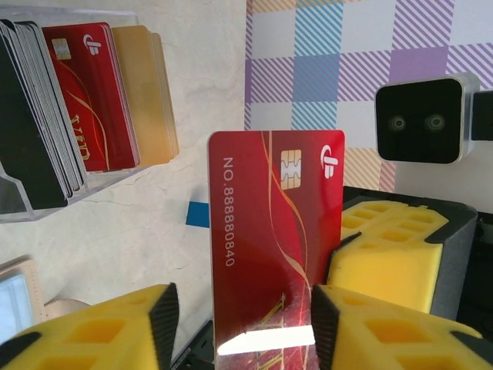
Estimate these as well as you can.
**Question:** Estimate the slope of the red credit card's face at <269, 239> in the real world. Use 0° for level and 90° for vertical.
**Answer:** 37°

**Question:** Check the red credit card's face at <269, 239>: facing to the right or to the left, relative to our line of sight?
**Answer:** right

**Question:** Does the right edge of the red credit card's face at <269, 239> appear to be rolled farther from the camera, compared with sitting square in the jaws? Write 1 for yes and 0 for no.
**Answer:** 1

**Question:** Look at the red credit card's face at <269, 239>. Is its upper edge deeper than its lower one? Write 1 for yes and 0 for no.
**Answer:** 0

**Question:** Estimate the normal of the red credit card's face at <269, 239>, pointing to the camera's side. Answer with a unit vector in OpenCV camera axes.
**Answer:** x=0.55, y=0.16, z=-0.82

